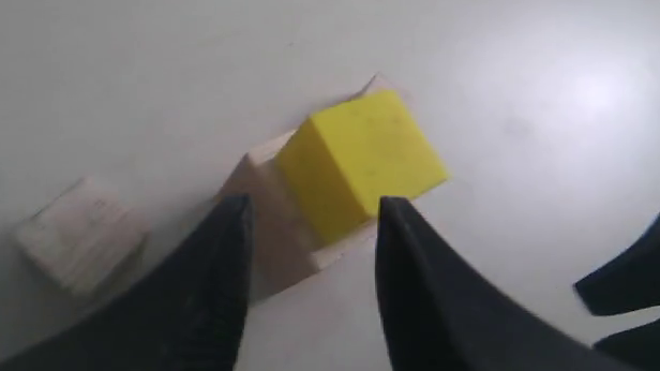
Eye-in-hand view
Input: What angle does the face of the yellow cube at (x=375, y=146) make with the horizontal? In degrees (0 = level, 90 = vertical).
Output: 3 degrees
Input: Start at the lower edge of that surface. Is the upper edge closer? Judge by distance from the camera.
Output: no
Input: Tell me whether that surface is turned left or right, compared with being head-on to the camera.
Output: right
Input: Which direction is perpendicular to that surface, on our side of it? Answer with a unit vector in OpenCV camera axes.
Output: (0.42, -0.38, -0.83)
